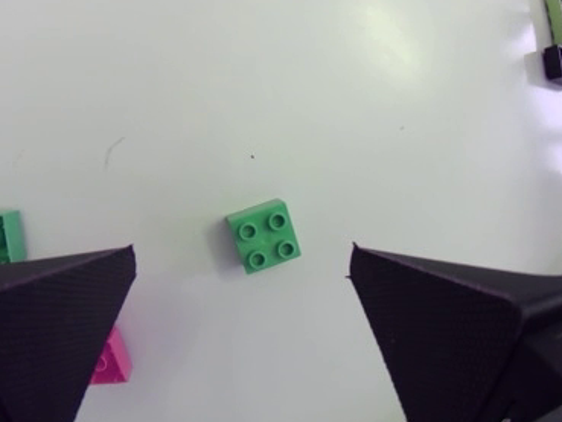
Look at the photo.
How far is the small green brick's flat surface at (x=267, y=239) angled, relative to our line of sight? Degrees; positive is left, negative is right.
-10
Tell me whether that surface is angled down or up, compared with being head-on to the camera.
down
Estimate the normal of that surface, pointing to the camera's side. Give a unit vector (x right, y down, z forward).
(0.21, 0.12, -0.97)
